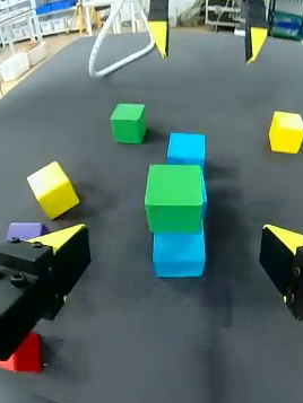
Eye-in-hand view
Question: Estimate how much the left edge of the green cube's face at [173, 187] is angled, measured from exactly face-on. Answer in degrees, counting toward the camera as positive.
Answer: -1

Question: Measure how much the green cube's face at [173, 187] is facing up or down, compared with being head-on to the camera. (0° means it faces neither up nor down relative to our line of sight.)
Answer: 38° up.

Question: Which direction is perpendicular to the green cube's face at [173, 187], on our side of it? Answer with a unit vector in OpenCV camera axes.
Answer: (-0.09, -0.57, -0.81)

